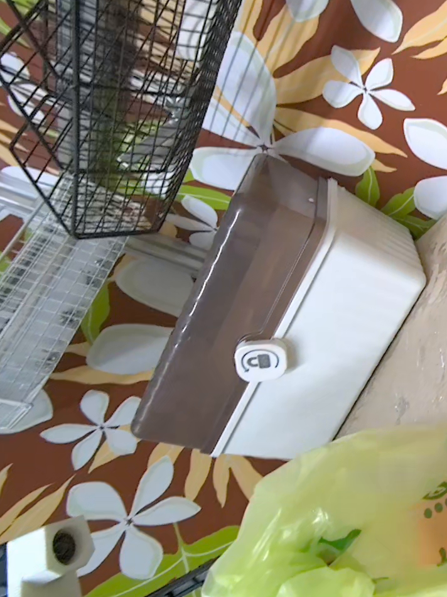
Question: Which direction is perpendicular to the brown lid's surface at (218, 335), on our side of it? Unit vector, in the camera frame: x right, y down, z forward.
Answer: x=-0.21, y=0.48, z=-0.85

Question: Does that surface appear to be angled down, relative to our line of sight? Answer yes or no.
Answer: yes

